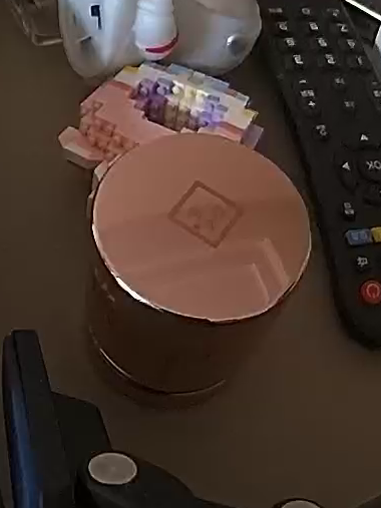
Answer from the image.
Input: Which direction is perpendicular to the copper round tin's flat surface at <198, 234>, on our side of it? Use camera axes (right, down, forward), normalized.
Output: [0.19, -0.48, -0.86]
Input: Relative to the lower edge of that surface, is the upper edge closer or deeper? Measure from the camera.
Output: Deeper.
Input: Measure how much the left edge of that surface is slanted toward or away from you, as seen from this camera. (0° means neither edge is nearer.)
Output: Toward me by 13°.
